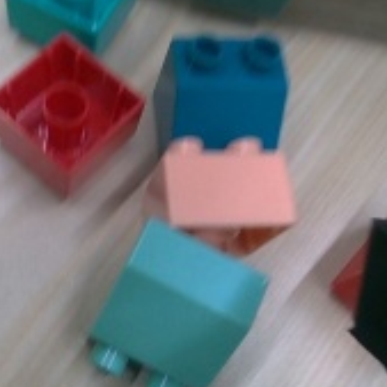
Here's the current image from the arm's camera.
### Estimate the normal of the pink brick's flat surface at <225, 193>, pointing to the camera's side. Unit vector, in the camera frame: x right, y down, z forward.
x=0.23, y=-0.35, z=-0.91

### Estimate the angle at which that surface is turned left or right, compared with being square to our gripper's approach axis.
Right by 5°

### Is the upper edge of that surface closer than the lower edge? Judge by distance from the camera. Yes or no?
No

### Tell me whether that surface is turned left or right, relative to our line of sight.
Right

